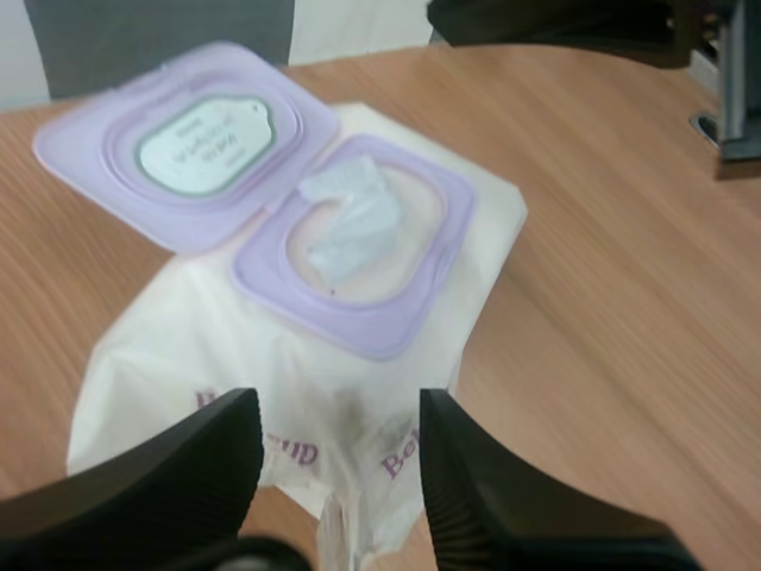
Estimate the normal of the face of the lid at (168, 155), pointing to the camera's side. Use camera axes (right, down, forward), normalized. x=0.38, y=-0.49, z=-0.79
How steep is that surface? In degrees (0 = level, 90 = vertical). 4 degrees
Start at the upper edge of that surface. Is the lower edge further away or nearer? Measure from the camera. nearer
